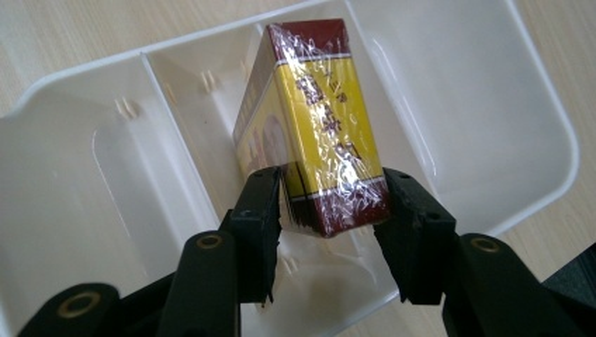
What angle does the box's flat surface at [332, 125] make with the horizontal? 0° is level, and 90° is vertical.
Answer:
2 degrees
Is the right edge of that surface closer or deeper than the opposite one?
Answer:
deeper
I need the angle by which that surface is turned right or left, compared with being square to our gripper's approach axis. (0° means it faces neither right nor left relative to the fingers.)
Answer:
right by 14 degrees
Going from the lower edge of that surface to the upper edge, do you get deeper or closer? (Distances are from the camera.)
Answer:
deeper
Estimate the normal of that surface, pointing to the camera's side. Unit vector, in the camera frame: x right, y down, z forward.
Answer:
x=0.23, y=-0.10, z=-0.97
